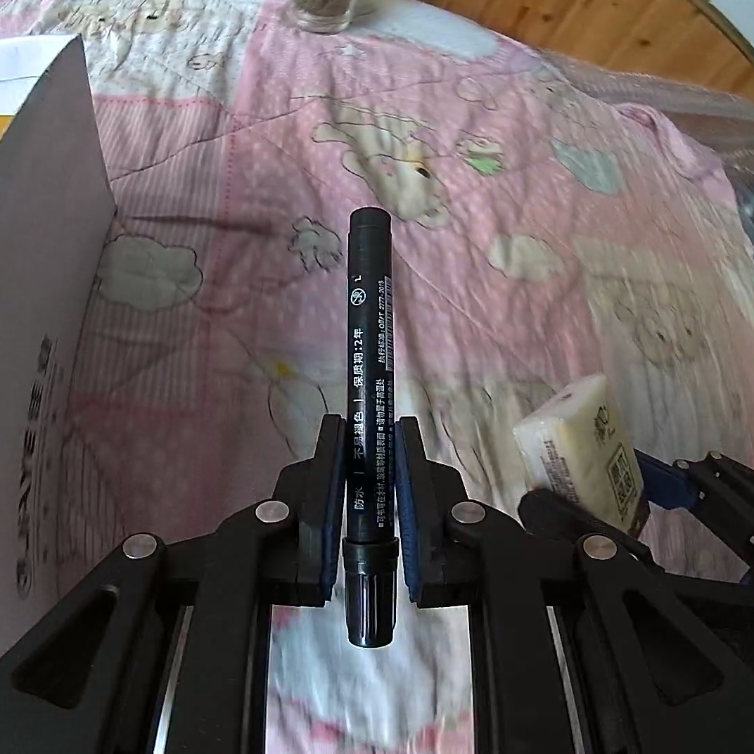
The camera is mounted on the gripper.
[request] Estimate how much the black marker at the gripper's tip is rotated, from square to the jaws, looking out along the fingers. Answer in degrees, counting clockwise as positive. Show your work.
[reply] Ends: upper x=369, y=207; lower x=370, y=646
Axis, lower to upper (right, down, forward): [-0.01, -0.99, 0.17]
Fingers: [-0.03, -0.40, 0.92]
Result: 0
